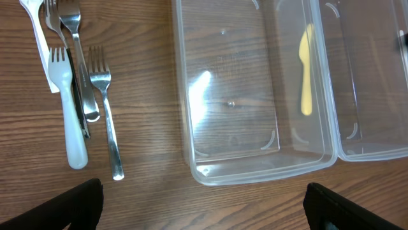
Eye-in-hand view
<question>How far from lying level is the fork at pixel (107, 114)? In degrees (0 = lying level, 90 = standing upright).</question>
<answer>2 degrees</answer>
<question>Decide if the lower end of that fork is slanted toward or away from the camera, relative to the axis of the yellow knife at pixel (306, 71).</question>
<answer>Toward</answer>
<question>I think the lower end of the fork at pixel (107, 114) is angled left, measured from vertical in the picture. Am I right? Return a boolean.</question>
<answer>False</answer>
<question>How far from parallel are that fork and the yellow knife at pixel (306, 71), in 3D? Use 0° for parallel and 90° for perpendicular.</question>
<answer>12 degrees</answer>
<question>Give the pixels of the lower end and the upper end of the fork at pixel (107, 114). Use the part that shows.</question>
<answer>(119, 179) and (95, 46)</answer>
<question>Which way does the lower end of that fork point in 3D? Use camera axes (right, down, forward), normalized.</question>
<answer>(0.19, 0.98, -0.04)</answer>
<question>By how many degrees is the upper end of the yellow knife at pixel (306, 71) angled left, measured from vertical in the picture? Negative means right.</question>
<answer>1</answer>
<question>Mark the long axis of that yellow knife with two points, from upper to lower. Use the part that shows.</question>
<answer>(305, 24) and (306, 115)</answer>
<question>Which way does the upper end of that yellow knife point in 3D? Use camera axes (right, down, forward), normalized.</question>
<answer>(-0.09, -0.99, -0.14)</answer>
